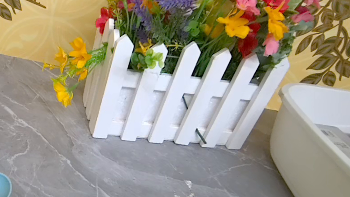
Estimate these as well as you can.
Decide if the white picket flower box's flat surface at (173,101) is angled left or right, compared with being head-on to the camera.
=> Right
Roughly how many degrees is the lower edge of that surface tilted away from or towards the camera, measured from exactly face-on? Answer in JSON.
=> {"direction": "away", "degrees": 38}
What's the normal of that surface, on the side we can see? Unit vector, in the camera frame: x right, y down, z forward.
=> (0.36, 0.56, -0.74)
